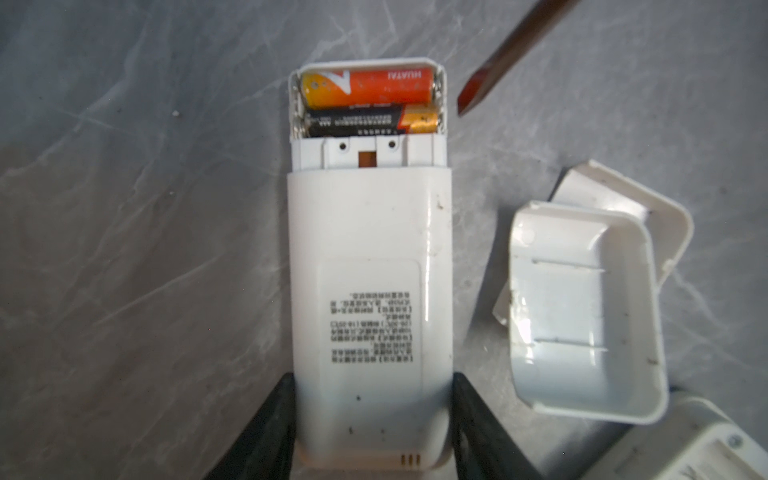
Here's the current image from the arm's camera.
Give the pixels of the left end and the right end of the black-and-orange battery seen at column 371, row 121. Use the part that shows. column 305, row 125 and column 438, row 117
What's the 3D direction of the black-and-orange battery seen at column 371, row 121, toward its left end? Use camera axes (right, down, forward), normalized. (-1.00, 0.02, 0.04)
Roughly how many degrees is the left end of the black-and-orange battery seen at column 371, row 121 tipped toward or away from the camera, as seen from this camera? 4 degrees away.
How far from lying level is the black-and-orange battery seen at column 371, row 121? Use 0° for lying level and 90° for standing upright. 2 degrees.
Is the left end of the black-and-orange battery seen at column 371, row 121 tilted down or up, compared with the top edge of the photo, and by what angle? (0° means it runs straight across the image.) 3 degrees down.
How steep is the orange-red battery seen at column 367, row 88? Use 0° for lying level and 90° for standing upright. 3 degrees.
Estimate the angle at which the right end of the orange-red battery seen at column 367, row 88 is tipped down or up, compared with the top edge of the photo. 1 degree up.
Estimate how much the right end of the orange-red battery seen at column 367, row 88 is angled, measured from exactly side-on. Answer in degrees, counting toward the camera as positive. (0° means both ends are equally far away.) 5
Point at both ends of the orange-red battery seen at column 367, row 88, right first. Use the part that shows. column 433, row 87 and column 302, row 89
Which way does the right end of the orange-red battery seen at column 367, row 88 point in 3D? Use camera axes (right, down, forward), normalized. (1.00, 0.02, -0.02)
